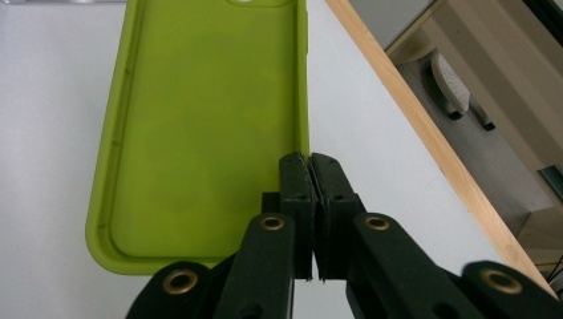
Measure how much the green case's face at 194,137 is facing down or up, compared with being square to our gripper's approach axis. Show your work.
Normal (right, down, forward): (0.05, -0.19, -0.98)
Fingers: (-0.01, -0.30, 0.96)
Result: 28° up

